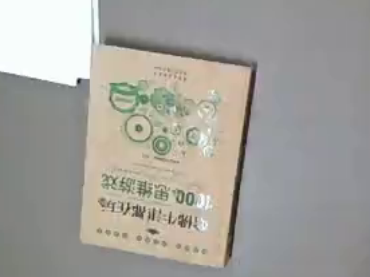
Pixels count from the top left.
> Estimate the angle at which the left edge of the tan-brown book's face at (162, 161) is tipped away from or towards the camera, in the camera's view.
Away by 22 degrees
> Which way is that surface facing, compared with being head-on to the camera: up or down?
Down
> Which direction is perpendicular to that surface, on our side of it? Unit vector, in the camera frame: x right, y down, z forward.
x=-0.32, y=0.19, z=-0.93
